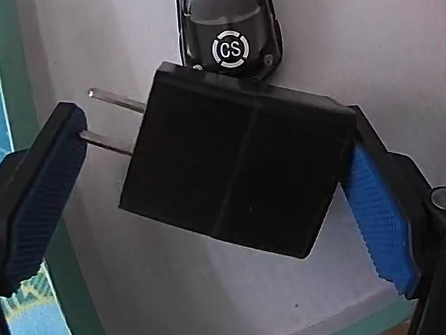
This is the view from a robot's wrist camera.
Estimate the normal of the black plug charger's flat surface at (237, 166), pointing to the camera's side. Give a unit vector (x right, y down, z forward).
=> (0.00, 0.28, -0.96)
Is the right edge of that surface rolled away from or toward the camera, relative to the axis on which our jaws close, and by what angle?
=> 3 deg toward
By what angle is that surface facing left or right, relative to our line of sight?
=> 2 deg right
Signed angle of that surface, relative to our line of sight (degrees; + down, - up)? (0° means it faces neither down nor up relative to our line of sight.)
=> 16
